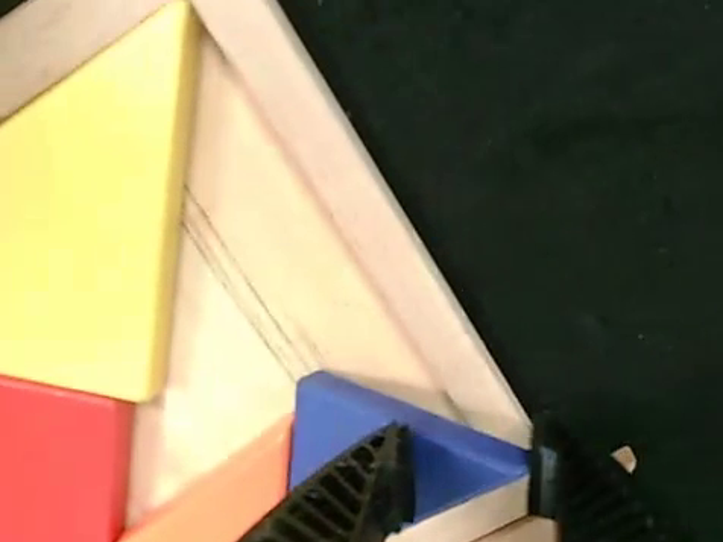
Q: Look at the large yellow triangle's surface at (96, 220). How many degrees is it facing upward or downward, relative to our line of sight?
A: down by 15 degrees
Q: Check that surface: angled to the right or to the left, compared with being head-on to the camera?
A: left
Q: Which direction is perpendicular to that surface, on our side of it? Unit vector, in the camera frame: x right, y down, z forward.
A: (-0.10, 0.28, -0.95)
